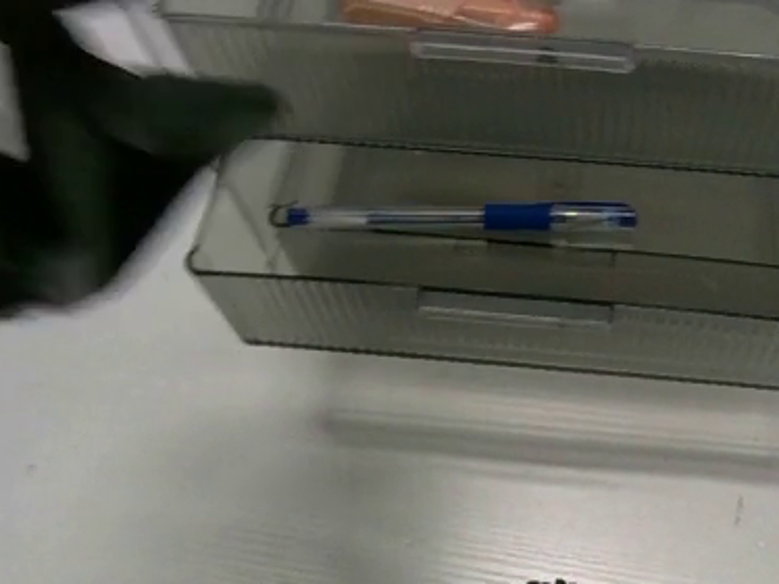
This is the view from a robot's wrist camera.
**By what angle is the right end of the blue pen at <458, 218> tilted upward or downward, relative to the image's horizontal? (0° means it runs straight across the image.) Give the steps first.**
Ends: right <636, 217>; left <271, 219>
Result: 0 deg.

